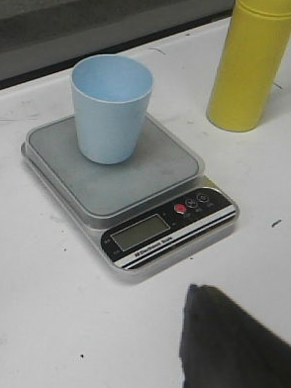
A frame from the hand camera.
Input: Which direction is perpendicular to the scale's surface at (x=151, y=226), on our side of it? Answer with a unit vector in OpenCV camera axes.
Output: [0.21, -0.62, -0.75]
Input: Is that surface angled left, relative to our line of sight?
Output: no
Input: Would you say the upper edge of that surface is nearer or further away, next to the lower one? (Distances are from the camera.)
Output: further away
